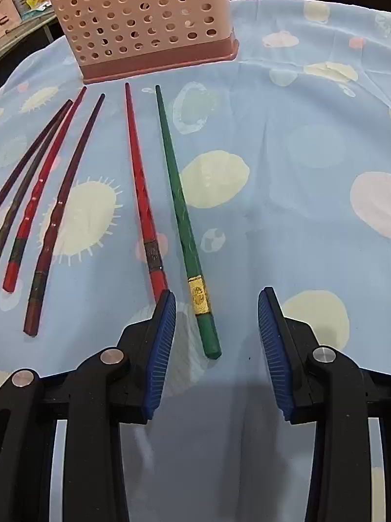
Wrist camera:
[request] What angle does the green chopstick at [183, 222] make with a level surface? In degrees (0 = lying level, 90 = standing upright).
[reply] 1 degree
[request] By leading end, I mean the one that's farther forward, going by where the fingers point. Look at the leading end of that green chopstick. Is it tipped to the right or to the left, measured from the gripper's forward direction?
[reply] Left
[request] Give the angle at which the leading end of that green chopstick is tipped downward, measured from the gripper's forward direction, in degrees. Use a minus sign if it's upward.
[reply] -38
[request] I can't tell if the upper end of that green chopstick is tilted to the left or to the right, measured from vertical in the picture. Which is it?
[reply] Left
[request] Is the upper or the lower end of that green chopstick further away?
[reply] Upper
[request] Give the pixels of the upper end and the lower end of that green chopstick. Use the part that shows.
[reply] [156, 85] and [215, 359]
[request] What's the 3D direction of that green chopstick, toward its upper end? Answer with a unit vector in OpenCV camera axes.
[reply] x=-0.19, y=-0.84, z=0.50
